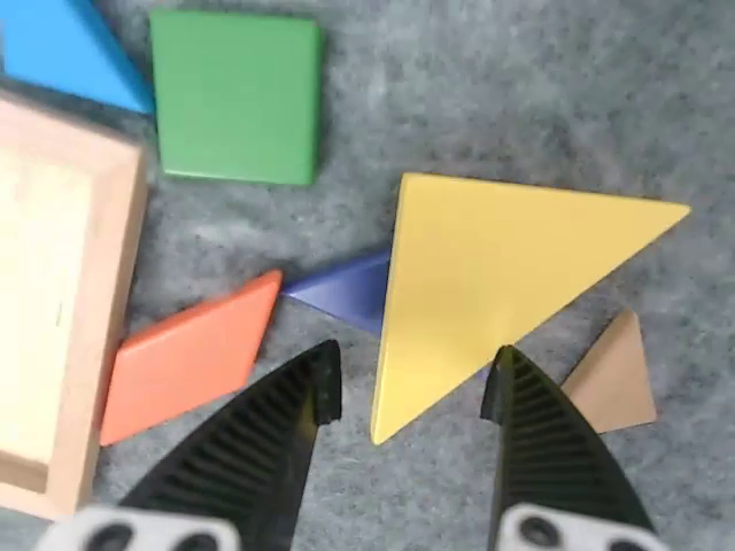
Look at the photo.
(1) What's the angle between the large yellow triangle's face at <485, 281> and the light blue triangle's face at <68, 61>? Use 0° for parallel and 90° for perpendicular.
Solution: 7°
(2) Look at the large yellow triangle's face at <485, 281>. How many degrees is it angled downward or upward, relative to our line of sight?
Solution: 22° down
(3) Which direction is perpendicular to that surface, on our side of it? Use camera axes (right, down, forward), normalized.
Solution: [0.02, 0.35, -0.94]
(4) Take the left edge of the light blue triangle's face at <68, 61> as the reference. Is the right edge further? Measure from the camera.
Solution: No
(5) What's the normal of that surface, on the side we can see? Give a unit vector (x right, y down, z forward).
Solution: [-0.11, 0.36, -0.93]
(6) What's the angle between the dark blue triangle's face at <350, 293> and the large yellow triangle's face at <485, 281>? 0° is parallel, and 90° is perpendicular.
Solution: 3°
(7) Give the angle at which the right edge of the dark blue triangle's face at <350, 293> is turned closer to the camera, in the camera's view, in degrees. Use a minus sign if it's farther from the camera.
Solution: 3
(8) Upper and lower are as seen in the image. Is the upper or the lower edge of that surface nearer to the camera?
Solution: Upper
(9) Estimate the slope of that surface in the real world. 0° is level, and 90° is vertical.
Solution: 1°
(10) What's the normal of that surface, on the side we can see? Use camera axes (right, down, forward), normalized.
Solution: [-0.01, 0.39, -0.92]
